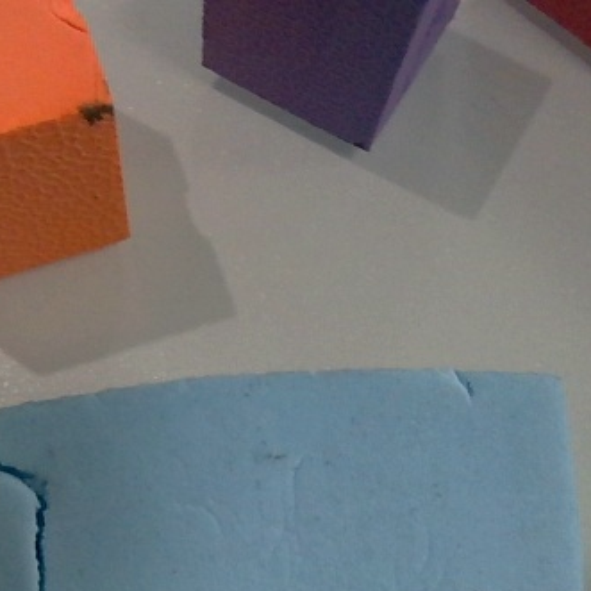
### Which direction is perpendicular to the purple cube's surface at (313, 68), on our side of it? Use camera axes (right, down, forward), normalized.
x=-0.45, y=0.80, z=-0.40

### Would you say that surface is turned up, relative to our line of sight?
no

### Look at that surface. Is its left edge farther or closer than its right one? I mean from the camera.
farther

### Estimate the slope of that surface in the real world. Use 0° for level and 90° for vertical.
88°

